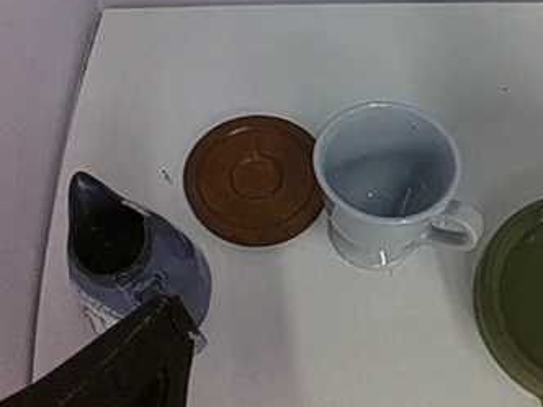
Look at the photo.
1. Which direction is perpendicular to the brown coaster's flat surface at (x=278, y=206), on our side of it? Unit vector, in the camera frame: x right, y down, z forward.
(-0.07, -0.46, -0.88)
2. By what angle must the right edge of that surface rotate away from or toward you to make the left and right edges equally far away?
turn it 4 degrees away from me
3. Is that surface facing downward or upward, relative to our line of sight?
up
